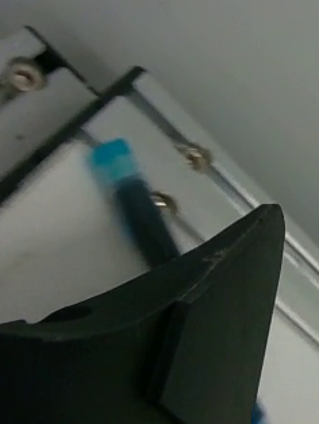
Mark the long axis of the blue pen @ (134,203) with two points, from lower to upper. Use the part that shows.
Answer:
(164,263) and (103,142)
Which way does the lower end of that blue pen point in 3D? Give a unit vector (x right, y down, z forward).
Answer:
[0.44, 0.90, -0.05]
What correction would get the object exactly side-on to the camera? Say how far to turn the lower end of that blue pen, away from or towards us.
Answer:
turn it 5° away from us
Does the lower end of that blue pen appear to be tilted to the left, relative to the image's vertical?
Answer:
no
